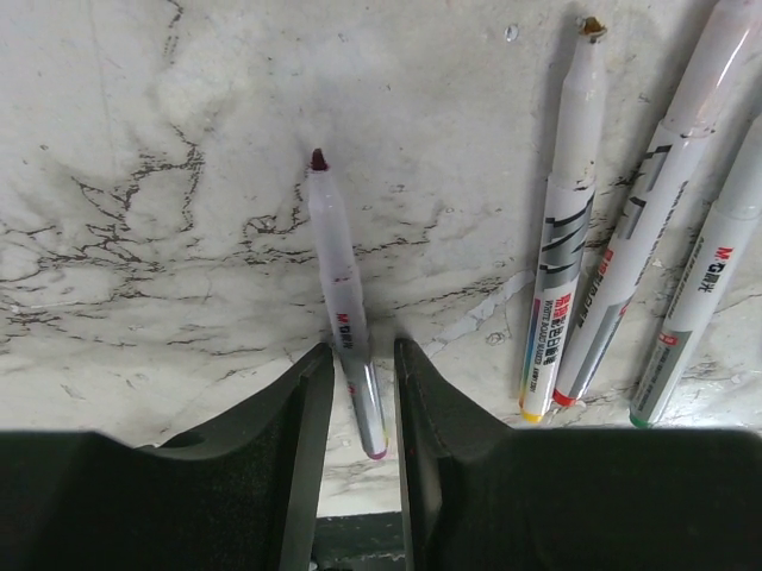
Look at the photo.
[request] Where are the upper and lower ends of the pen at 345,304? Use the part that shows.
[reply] 314,149 and 377,459
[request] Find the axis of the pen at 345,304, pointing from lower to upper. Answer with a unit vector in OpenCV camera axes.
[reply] [-0.09, -0.74, -0.67]
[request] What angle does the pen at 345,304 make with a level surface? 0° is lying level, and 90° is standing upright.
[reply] 3 degrees
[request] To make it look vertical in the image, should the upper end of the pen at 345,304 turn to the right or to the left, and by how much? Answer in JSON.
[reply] {"turn": "right", "degrees": 11}
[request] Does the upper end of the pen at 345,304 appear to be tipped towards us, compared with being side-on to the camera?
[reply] yes
